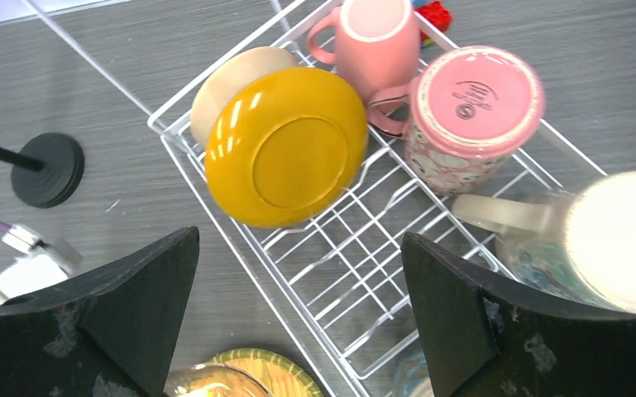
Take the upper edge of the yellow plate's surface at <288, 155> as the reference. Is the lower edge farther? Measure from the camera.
yes
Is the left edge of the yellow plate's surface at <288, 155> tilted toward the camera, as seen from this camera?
yes
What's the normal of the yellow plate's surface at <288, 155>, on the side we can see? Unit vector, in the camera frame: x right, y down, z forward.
x=0.43, y=0.51, z=-0.74
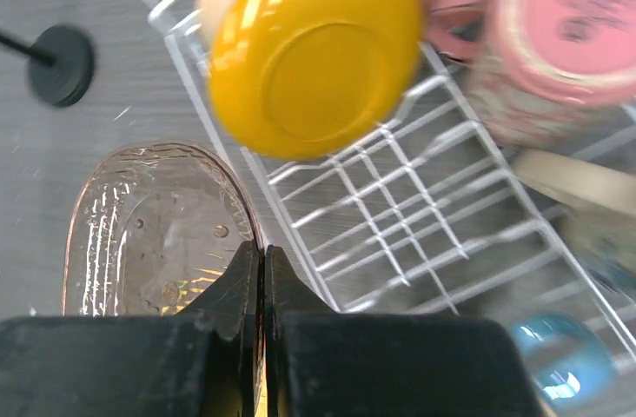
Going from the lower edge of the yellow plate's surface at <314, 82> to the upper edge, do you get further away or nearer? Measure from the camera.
nearer
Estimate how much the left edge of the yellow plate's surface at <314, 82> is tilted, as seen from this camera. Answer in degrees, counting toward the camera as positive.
20
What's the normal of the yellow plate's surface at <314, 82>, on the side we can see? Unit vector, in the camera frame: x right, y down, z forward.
x=0.29, y=0.72, z=-0.63
